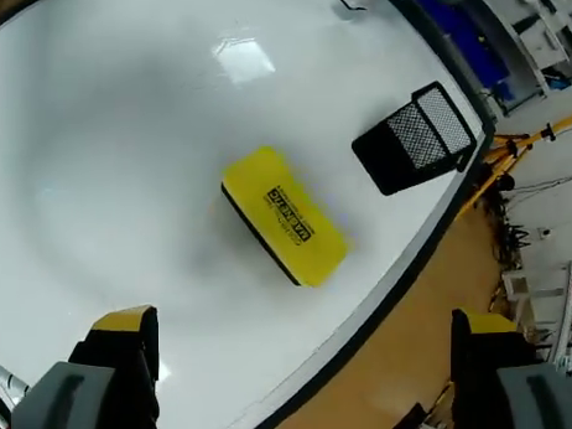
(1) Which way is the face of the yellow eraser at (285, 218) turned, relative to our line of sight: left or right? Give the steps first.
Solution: Normal (right, down, forward): [0.35, -0.20, -0.92]
Result: Right
